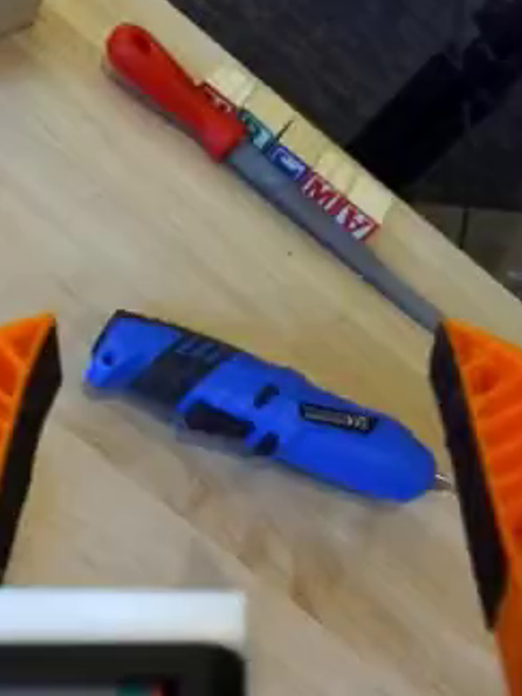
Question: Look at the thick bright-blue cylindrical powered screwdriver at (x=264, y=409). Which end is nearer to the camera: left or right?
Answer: Left.

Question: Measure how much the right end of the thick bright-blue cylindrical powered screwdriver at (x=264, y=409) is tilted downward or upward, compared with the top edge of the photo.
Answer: Down by 23 deg.

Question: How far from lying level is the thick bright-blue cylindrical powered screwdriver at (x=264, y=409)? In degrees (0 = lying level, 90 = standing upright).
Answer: 4 deg.

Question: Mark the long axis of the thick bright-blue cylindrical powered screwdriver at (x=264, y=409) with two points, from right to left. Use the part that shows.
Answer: (x=438, y=484) and (x=97, y=338)

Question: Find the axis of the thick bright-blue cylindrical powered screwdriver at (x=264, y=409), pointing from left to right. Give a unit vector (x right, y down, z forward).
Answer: [0.88, 0.39, 0.28]

